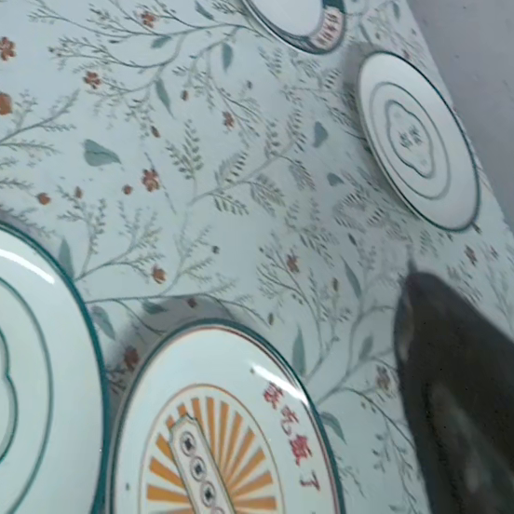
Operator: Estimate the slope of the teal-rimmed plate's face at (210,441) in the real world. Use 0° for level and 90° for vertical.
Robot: 2 degrees
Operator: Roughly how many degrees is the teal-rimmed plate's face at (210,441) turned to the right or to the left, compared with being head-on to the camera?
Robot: 40 degrees to the right
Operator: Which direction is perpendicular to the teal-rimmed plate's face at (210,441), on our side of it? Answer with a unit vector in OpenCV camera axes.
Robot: (0.68, -0.20, -0.70)
